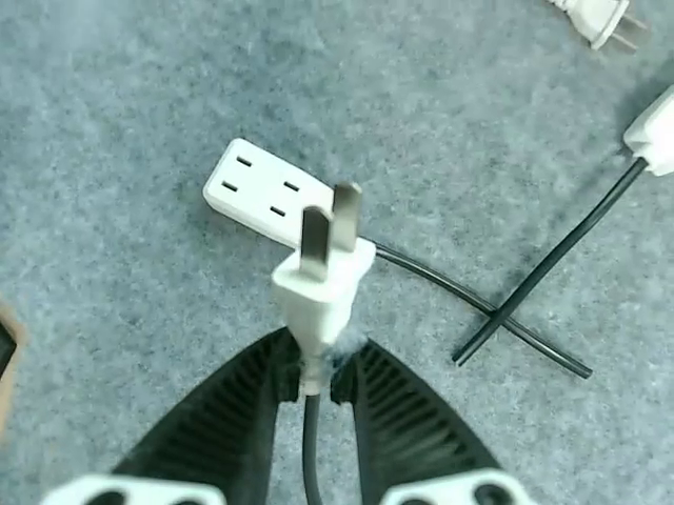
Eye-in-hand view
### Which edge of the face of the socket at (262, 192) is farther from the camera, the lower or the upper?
the upper edge

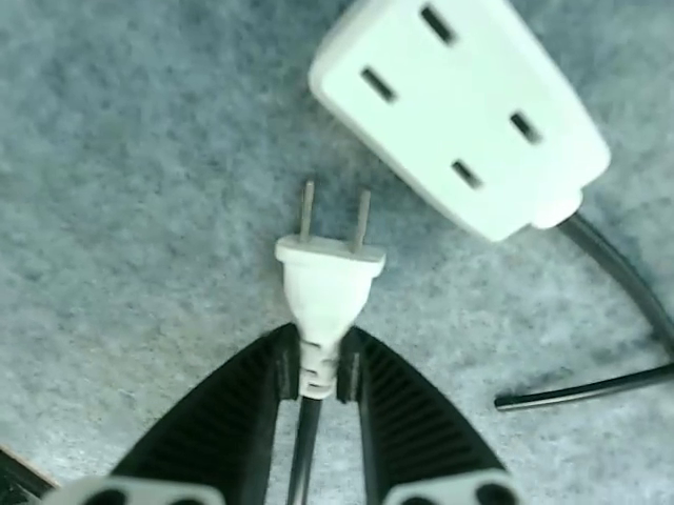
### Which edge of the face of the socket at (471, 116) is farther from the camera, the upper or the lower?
the lower edge

